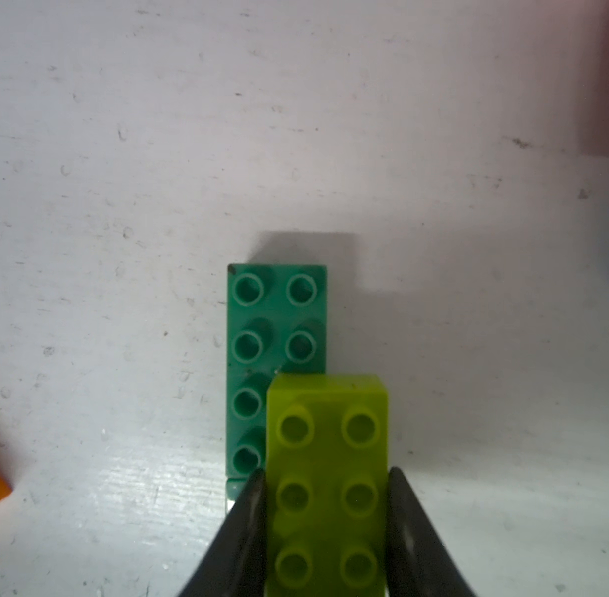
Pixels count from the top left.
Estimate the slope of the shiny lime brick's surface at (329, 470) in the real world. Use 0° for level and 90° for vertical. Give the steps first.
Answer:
Normal (right, down, forward): [0.00, -0.09, -1.00]
Up: [-0.04, 0.05, -1.00]
Result: 8 degrees
